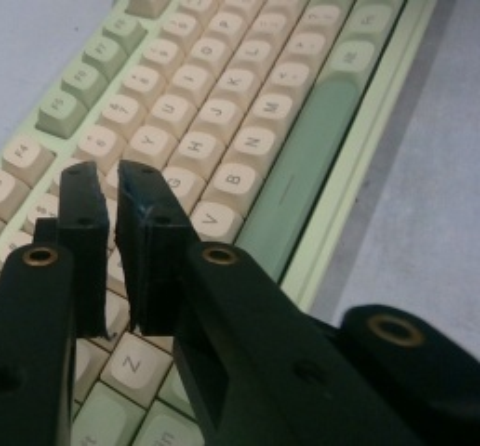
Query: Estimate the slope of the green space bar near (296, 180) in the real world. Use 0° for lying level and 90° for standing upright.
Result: 0°
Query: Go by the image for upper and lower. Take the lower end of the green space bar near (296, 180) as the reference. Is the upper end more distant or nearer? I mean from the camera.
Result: more distant
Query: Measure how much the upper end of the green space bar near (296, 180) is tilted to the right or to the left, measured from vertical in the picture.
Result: 25° right
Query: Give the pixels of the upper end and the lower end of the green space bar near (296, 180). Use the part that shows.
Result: (345, 77) and (253, 270)
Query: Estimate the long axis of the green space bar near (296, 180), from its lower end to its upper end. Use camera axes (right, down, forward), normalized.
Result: (0.38, -0.79, 0.48)
